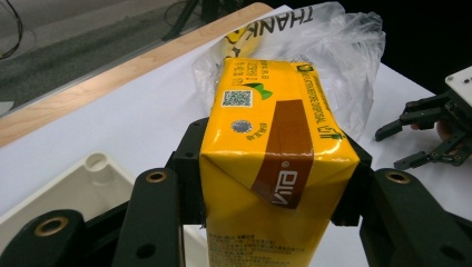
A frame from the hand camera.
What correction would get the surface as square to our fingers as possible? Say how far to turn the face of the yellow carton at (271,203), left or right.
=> turn it 3 deg right
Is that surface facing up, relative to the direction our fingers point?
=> no
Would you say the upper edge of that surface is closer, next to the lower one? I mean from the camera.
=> yes
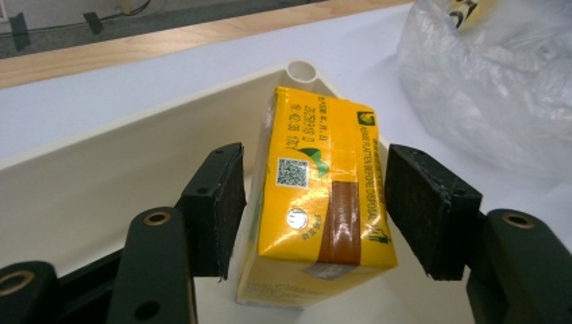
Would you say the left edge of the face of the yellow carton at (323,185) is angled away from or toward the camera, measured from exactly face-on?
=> toward
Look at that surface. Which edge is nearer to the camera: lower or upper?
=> lower
